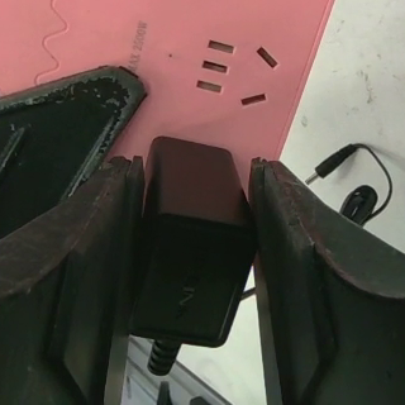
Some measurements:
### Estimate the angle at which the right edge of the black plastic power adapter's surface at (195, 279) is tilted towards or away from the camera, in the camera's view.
3° away

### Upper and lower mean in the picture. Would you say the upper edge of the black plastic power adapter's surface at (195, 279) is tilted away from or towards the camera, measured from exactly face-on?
towards

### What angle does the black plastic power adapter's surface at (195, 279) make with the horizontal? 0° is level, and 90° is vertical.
65°

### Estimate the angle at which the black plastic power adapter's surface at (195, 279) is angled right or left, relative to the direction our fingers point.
4° right

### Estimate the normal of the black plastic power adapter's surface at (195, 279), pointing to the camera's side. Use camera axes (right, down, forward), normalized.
x=0.06, y=0.44, z=-0.90

